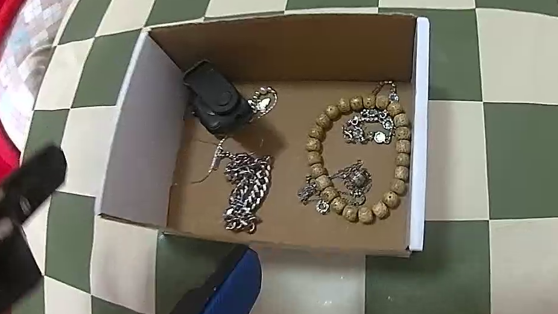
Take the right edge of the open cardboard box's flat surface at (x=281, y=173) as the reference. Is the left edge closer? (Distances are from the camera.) nope
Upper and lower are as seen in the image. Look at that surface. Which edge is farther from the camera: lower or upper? the upper edge
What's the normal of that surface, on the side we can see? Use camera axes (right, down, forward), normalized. (-0.32, -0.27, -0.91)
